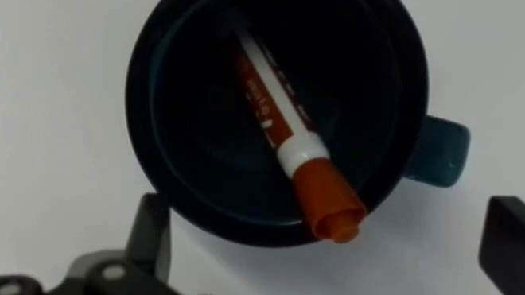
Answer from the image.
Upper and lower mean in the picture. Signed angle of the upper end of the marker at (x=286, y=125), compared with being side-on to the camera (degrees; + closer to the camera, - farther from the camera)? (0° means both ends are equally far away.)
-41
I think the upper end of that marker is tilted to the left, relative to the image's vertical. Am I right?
yes
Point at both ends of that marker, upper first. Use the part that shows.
(x=224, y=11) and (x=349, y=240)
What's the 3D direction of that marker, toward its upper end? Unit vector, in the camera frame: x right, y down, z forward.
(-0.34, -0.71, 0.62)
